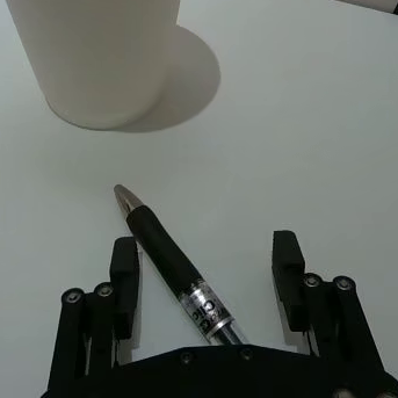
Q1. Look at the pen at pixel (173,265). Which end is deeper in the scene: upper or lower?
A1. upper

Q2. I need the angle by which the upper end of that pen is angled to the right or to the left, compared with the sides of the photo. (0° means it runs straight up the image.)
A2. 35° left

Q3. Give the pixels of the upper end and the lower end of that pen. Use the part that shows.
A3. (117,185) and (235,352)

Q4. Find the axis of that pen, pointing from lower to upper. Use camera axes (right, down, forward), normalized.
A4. x=-0.58, y=-0.69, z=0.44

